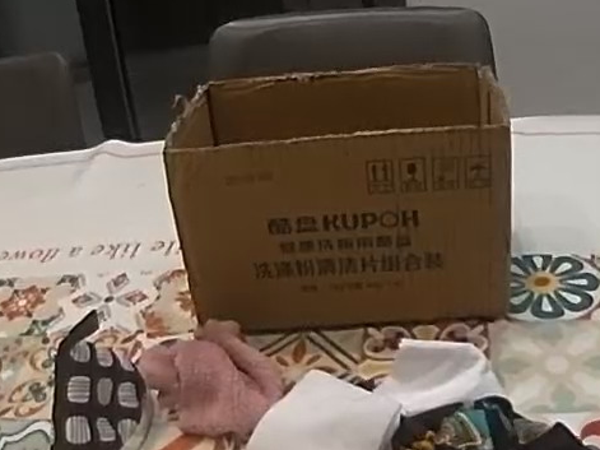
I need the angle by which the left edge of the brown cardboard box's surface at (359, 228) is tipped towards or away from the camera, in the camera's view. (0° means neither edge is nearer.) Away from the camera by 3 degrees
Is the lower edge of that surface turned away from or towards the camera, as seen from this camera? Away from the camera
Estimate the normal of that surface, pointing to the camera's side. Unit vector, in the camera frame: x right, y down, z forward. x=-0.11, y=0.49, z=-0.87
